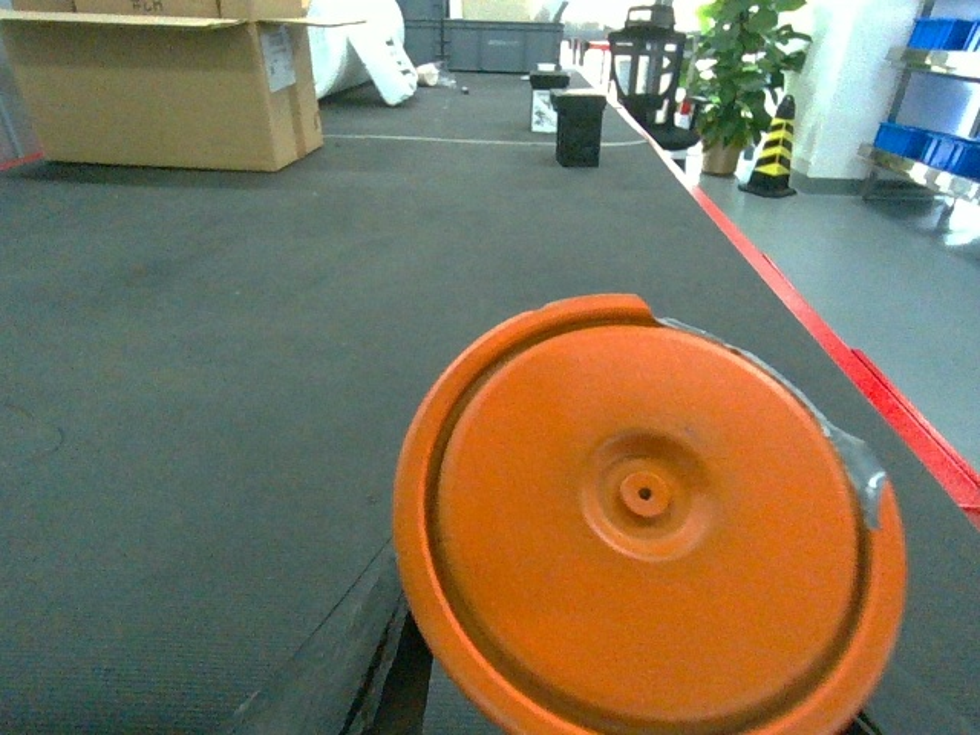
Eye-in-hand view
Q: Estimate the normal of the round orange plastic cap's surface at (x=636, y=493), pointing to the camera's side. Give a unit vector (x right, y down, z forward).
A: x=-0.06, y=-0.07, z=-1.00
